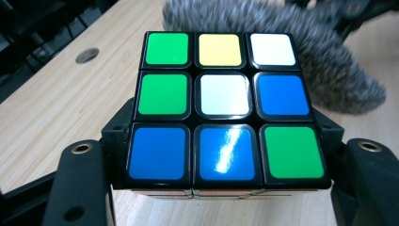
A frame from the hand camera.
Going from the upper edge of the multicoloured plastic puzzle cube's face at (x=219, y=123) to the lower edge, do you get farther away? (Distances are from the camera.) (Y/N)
N
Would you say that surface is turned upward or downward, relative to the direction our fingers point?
Up.
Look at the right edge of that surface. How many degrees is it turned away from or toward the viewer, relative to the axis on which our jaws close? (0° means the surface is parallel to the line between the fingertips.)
1 degree toward.
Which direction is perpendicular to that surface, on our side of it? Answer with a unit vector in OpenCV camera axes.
x=-0.01, y=-0.42, z=-0.91
